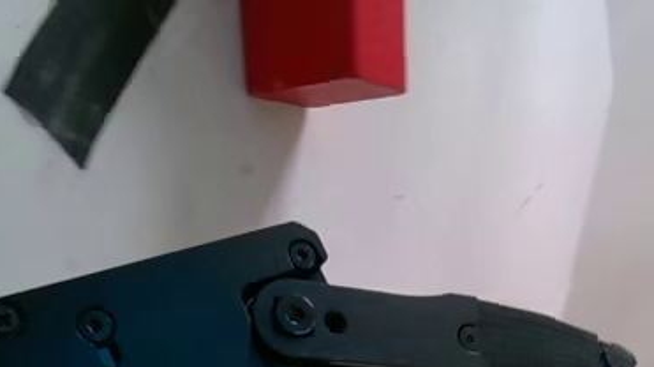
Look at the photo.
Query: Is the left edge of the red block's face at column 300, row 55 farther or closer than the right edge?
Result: farther
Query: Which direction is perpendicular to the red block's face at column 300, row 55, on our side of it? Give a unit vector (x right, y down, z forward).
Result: (-0.58, 0.03, -0.81)
